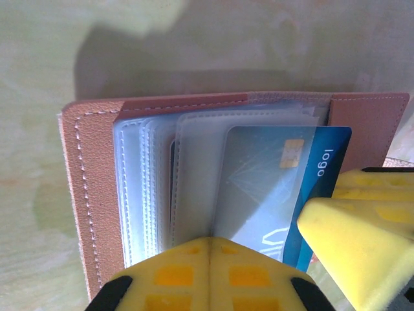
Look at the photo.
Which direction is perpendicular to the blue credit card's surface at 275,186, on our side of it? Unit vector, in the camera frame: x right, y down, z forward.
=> [0.37, 0.38, -0.85]
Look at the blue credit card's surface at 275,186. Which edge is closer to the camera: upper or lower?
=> upper
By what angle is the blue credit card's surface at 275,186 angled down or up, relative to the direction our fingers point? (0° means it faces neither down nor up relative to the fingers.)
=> up by 5 degrees
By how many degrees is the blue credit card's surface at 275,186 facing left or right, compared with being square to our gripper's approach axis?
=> right by 23 degrees
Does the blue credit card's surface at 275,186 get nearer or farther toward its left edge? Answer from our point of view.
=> nearer
